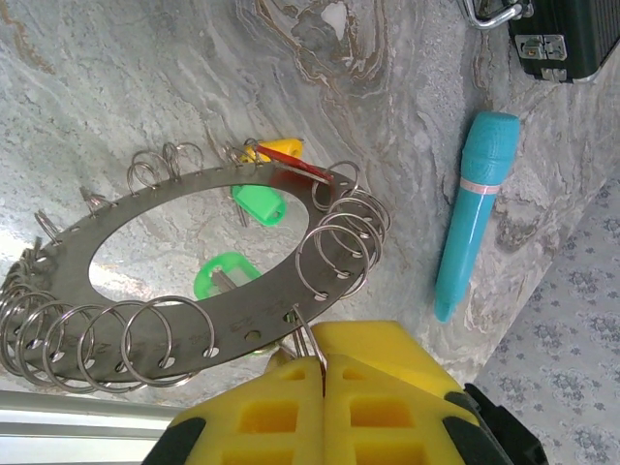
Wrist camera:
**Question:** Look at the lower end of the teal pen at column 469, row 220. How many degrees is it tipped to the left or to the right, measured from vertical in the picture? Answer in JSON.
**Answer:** {"direction": "left", "degrees": 15}

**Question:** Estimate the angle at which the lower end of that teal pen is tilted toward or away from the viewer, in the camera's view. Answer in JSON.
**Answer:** {"direction": "away", "degrees": 27}

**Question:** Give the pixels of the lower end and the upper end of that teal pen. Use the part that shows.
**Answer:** column 442, row 322 and column 497, row 112

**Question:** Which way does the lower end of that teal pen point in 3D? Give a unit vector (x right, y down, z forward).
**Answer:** (-0.03, 0.87, 0.50)

